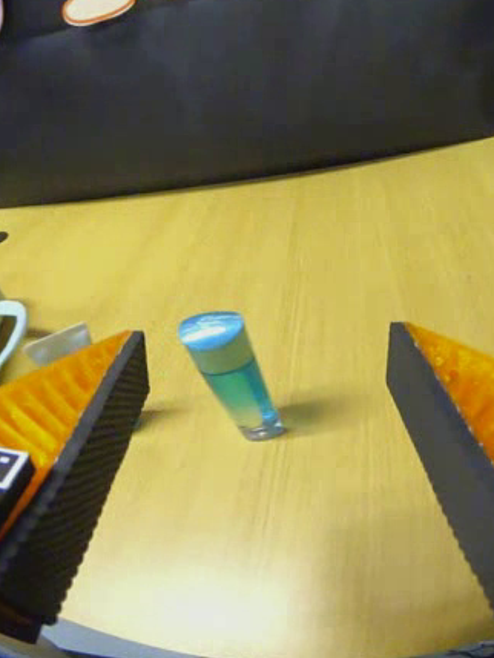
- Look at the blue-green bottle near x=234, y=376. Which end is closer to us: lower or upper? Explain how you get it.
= Ends: upper x=204, y=312; lower x=266, y=439
Axis, lower to upper (right, down, forward): (-0.22, -0.67, -0.71)
Result: upper
